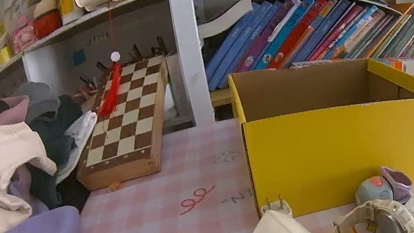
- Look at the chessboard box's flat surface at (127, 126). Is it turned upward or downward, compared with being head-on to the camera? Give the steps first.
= Normal (right, down, forward): x=-0.22, y=-0.68, z=-0.70
Result: up
